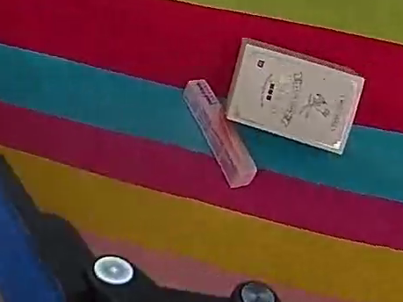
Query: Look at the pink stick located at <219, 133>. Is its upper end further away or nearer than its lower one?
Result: further away
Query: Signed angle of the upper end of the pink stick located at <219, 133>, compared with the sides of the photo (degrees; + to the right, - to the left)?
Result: -29
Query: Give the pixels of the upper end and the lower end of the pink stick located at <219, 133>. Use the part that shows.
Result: <189, 81> and <246, 186>
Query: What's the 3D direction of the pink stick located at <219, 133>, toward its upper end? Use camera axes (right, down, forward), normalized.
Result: x=-0.42, y=-0.73, z=0.54
